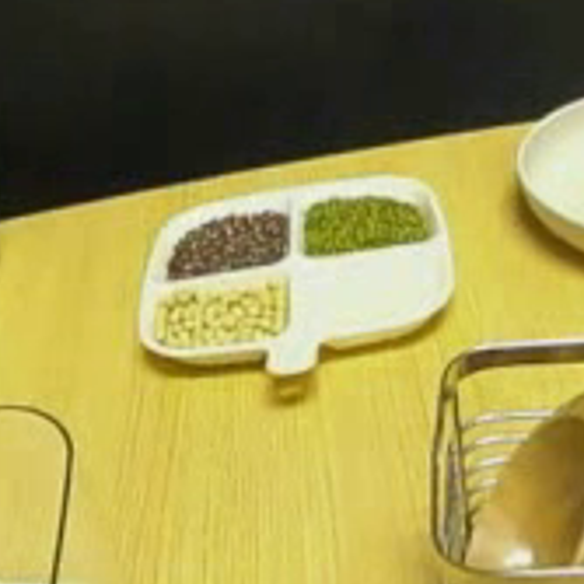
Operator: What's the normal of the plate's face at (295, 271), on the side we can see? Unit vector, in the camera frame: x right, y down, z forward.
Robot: (-0.20, -0.82, -0.54)
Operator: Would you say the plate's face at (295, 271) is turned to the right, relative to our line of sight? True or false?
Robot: false
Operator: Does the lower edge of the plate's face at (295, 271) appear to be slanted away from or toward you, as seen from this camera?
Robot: toward me
